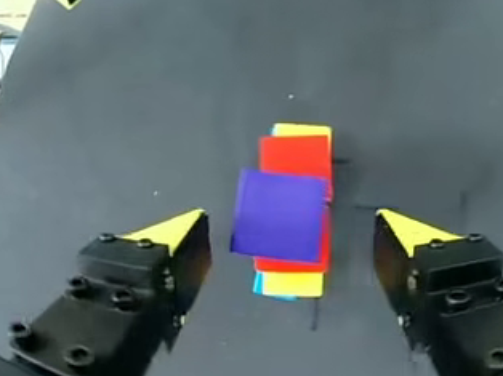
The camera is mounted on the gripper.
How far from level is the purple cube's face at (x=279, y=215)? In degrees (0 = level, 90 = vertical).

1°

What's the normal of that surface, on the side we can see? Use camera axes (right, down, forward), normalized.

(-0.14, -0.12, -0.98)

